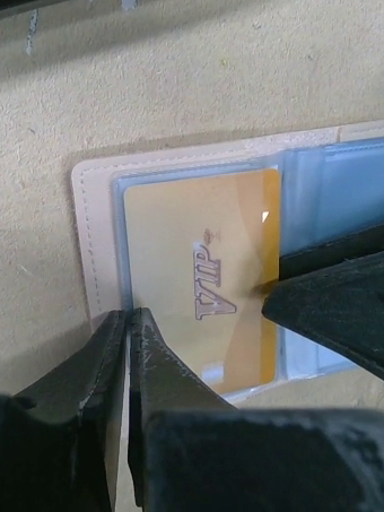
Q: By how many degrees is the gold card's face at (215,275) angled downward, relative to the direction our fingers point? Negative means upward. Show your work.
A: Normal (right, down, forward): x=0.32, y=0.25, z=-0.92
Fingers: x=-0.06, y=-0.76, z=0.65
Result: -34
